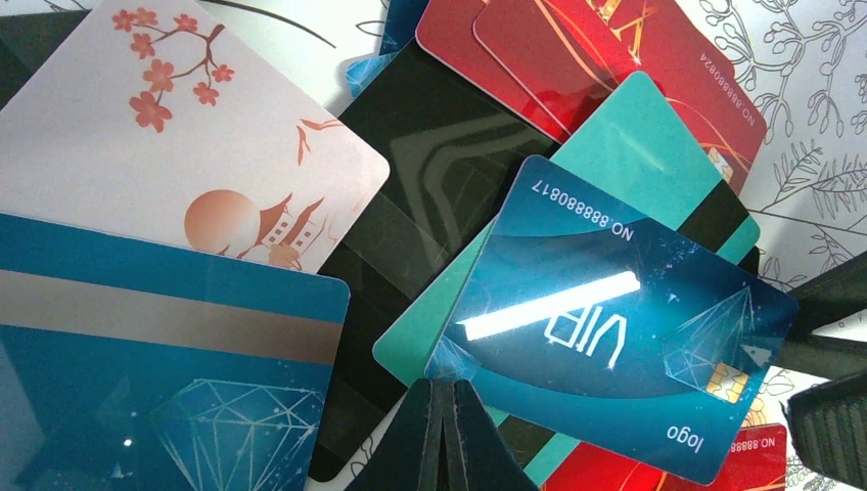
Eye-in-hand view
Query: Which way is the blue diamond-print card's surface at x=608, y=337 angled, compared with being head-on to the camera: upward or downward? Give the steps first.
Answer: Normal (right, down, forward): (0.23, 0.12, -0.97)
Result: Down.
